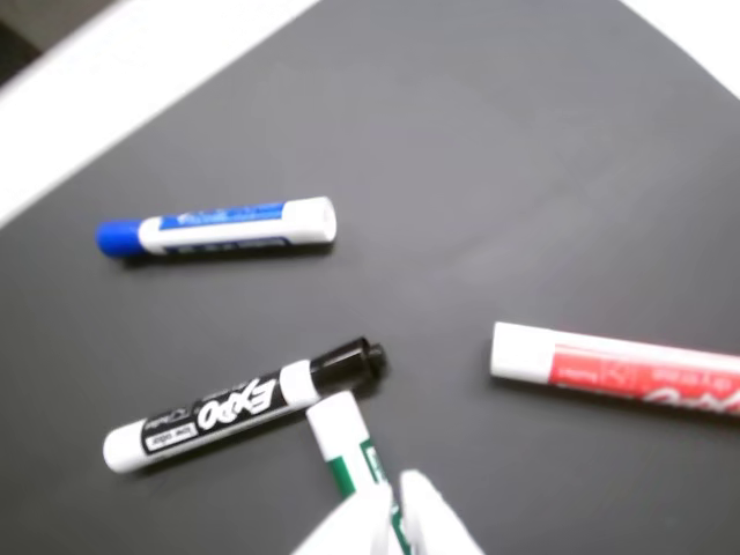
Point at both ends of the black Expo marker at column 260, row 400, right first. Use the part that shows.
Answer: column 384, row 352 and column 104, row 459
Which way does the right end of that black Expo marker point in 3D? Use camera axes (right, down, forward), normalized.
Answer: [0.92, -0.38, -0.14]
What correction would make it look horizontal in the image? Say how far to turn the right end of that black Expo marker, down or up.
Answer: Turn it down by 21 degrees
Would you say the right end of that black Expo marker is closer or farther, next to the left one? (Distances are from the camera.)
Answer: Closer
